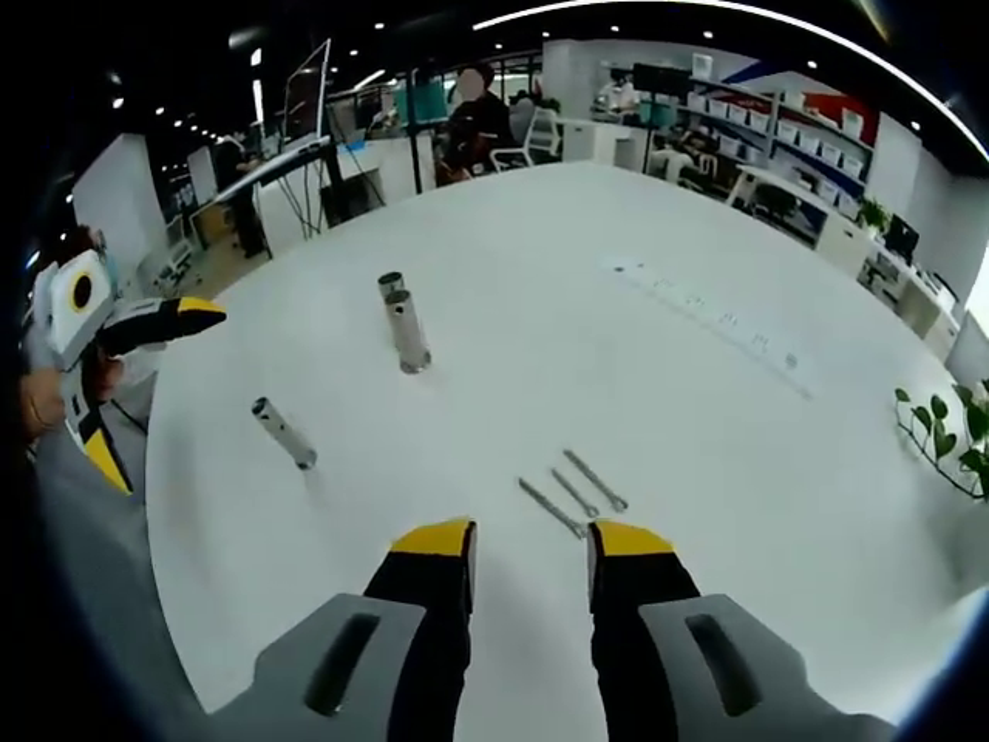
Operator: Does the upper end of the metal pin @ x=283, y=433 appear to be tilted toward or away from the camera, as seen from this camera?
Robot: toward the camera
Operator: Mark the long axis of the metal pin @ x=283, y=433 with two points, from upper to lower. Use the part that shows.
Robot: x=255, y=401 and x=313, y=464
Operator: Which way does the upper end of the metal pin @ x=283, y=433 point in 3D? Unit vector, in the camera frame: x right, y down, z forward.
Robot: x=-0.07, y=-0.67, z=-0.74
